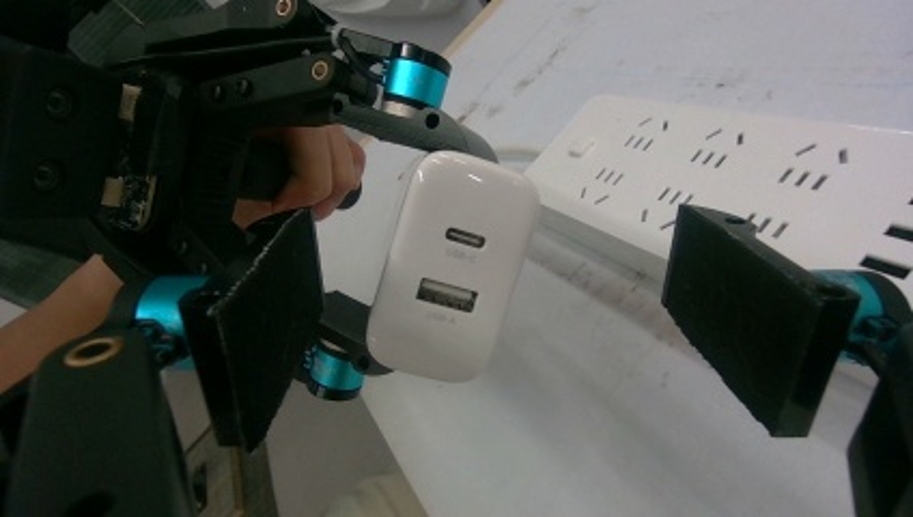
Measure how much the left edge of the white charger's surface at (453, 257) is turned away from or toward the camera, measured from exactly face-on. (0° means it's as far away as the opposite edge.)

toward by 2°

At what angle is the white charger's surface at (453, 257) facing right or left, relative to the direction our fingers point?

right by 2°

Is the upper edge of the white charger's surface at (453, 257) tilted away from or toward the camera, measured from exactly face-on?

toward

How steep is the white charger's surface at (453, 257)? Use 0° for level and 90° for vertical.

61°

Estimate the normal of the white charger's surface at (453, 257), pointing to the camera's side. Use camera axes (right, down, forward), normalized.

[0.03, 0.17, -0.99]

